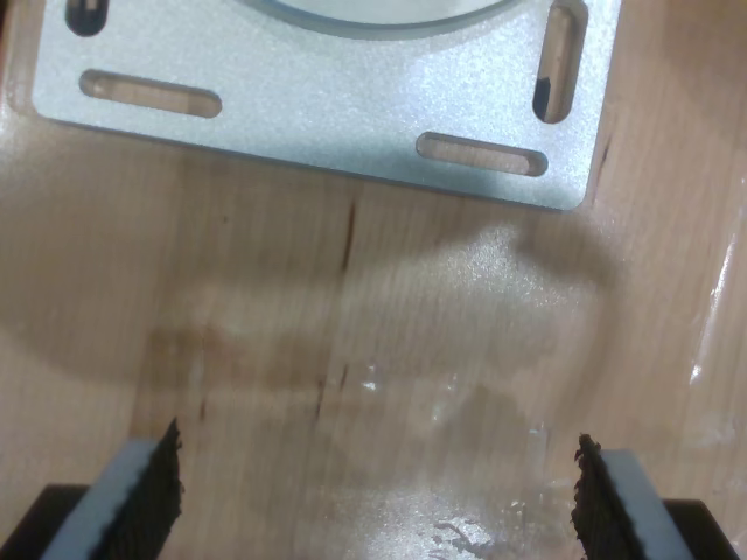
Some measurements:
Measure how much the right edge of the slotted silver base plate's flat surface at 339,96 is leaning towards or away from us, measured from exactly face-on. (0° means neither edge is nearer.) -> 1 deg away
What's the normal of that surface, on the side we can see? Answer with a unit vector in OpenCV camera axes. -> [0.06, 0.13, -0.99]
